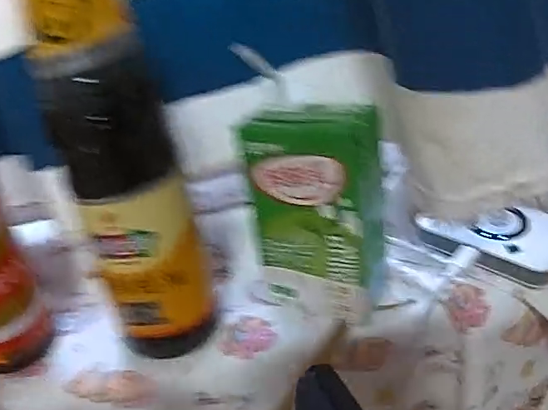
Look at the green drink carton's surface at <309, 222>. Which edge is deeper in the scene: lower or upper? Lower
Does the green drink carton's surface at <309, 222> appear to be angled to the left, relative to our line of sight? Yes
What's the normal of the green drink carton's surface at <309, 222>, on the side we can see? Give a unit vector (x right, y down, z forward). x=-0.48, y=0.45, z=-0.76
